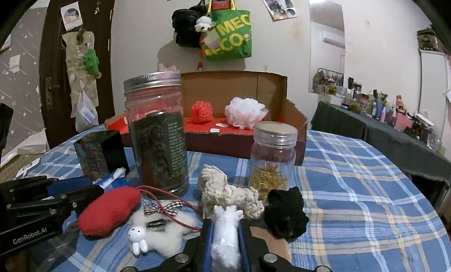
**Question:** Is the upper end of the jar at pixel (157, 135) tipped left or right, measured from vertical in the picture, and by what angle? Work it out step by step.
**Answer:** Ends: upper (150, 73); lower (169, 198)
Result: Left by 9 degrees.

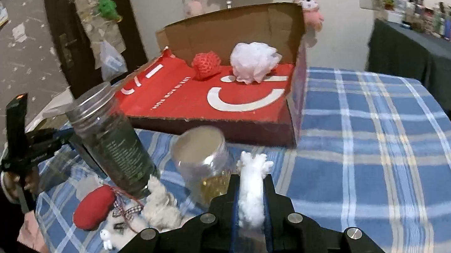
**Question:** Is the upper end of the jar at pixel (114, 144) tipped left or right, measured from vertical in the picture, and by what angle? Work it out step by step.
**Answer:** Ends: upper (87, 91); lower (148, 193)
Result: Left by 31 degrees.

